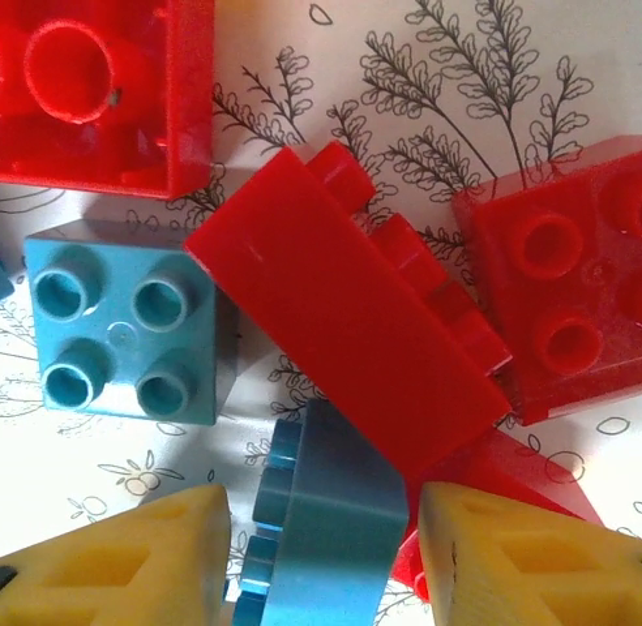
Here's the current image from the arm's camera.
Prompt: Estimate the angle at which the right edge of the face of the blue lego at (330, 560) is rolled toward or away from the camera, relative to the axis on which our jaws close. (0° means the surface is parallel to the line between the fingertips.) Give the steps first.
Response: Normal (right, down, forward): x=-0.06, y=0.31, z=-0.95
Line between the fingertips: x=1.00, y=-0.02, z=0.00
Result: 4 degrees toward

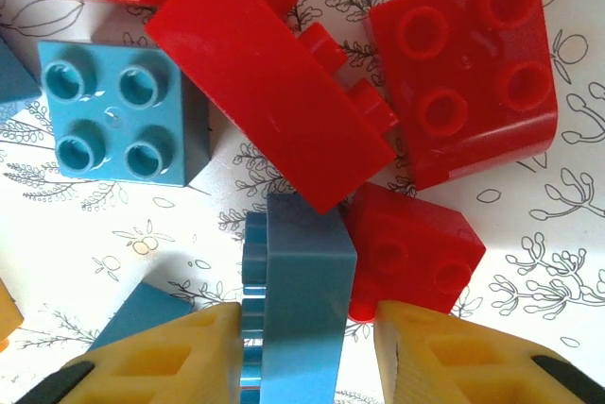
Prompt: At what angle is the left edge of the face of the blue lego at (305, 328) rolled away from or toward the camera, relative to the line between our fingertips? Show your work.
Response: Normal (right, down, forward): x=0.10, y=0.42, z=-0.90
Line between the fingertips: x=1.00, y=-0.02, z=-0.01
Result: 6 degrees toward

